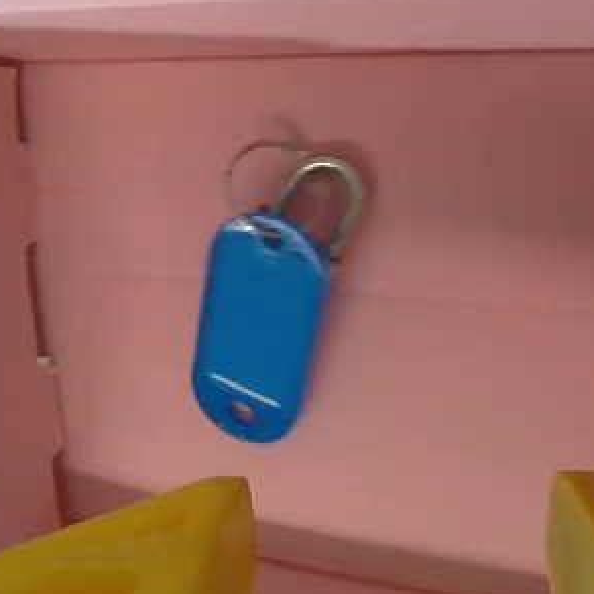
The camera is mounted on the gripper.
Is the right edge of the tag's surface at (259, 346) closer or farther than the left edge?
Closer
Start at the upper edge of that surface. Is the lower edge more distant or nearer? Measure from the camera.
More distant
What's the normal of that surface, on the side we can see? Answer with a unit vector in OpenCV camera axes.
[-0.32, 0.45, -0.83]
